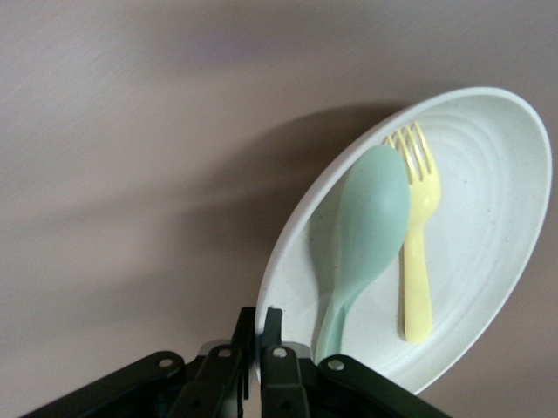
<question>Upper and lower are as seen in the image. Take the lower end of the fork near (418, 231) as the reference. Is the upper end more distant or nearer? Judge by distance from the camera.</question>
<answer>nearer</answer>
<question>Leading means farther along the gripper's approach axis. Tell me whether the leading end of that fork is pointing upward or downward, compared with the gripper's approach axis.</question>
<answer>down</answer>
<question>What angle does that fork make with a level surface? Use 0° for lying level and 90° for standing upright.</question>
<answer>3°</answer>
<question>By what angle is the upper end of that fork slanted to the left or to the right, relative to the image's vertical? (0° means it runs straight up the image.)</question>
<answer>1° right</answer>
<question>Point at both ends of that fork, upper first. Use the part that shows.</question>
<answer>(420, 121) and (415, 343)</answer>
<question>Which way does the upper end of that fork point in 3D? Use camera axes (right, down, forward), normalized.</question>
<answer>(-0.19, -0.85, -0.49)</answer>
